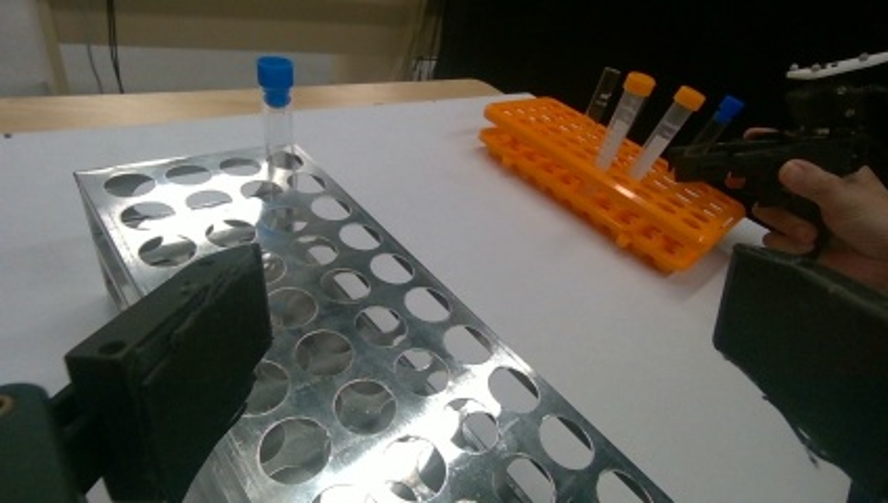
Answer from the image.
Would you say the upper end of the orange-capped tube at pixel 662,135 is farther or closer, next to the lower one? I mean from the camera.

closer

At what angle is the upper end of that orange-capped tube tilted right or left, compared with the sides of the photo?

35° right

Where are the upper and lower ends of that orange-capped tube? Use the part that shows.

694,90 and 633,177

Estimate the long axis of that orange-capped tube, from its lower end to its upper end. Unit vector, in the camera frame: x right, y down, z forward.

(0.33, -0.72, -0.61)

